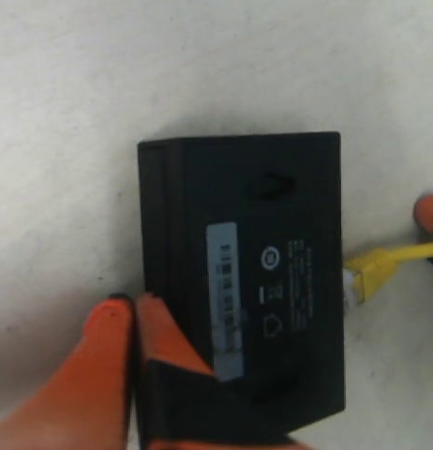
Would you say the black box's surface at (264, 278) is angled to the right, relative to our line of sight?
yes

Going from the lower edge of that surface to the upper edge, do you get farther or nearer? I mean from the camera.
nearer

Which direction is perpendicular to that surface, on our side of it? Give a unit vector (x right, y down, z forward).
(0.57, 0.09, -0.81)

